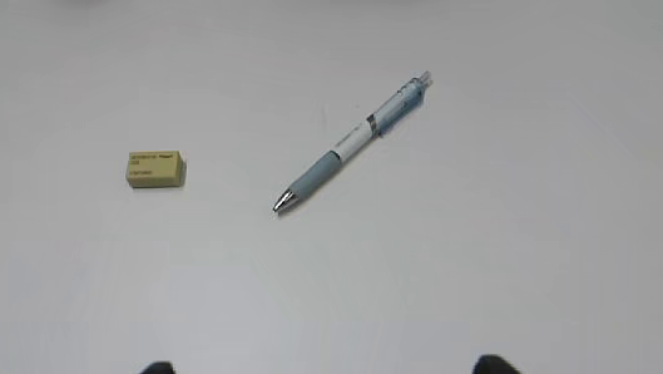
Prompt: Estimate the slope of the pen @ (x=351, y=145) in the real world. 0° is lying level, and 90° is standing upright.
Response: 1 deg

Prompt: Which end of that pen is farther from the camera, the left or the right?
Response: right

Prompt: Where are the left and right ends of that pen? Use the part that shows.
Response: (x=274, y=211) and (x=432, y=76)

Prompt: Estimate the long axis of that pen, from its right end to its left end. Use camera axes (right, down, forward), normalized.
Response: x=-0.70, y=0.60, z=-0.38

